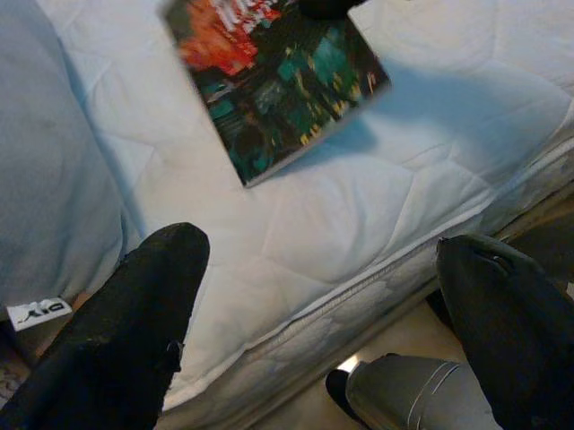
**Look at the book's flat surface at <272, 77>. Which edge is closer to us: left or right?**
The right edge

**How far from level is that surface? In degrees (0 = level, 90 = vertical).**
41 degrees

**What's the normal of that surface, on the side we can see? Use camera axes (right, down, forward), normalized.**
(-0.51, 0.15, -0.85)

